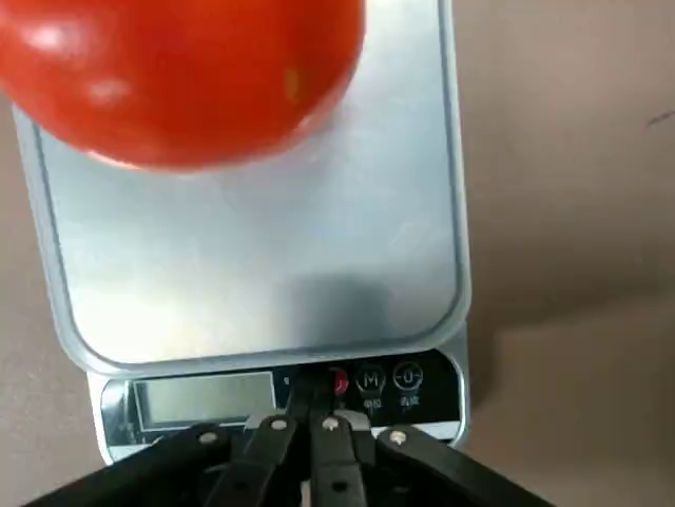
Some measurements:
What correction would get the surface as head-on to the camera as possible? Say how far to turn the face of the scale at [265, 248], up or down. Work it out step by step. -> Normal (right, down, forward): x=0.01, y=0.10, z=-1.00
Result: Turn it 5 degrees up
